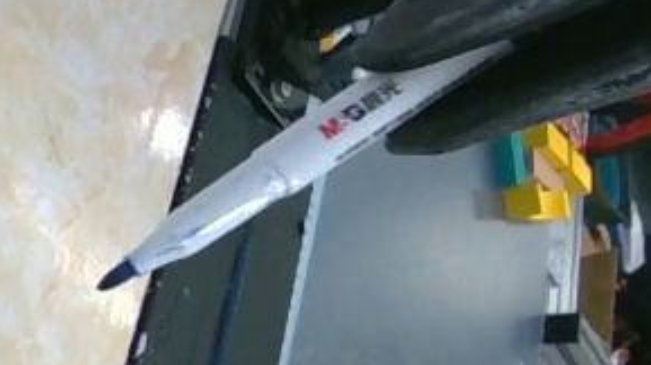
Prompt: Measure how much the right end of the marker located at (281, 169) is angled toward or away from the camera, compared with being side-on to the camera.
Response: Away from the camera by 16 degrees.

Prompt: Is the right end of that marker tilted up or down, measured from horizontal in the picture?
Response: Up.

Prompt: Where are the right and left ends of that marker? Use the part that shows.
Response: (496, 30) and (99, 286)

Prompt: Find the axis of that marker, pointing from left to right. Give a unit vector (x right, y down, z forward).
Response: (0.78, -0.55, 0.29)

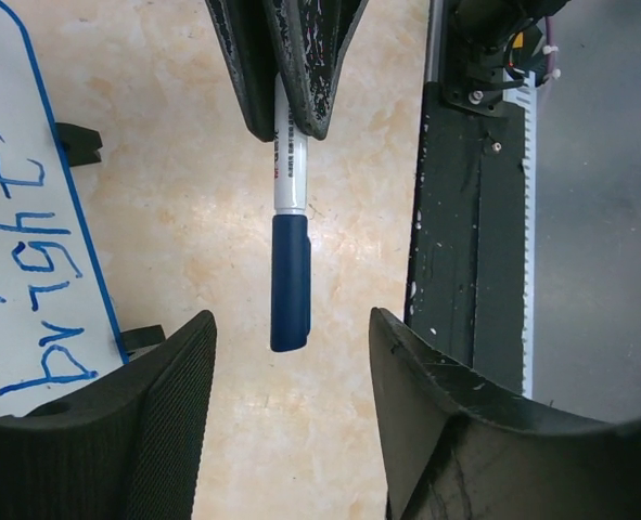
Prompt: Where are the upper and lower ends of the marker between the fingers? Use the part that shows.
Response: (288, 76) and (290, 351)

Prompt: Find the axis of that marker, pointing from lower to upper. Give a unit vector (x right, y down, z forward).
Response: (0.00, -1.00, -0.05)

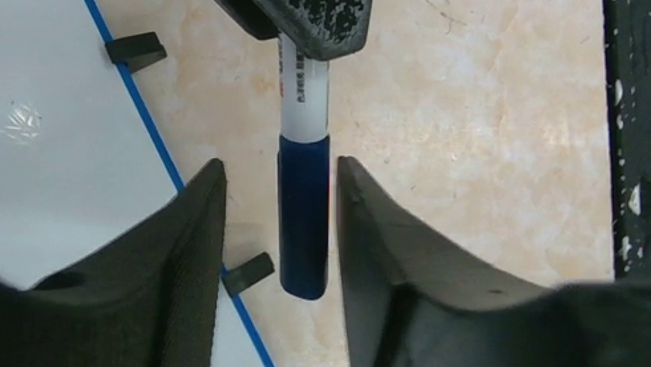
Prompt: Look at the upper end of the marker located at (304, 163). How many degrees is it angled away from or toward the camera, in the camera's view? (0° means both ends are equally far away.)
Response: Toward the camera by 34 degrees.

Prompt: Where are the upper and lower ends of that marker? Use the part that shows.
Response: (303, 34) and (305, 298)

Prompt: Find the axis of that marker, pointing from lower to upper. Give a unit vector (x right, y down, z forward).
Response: (0.01, -0.83, -0.56)

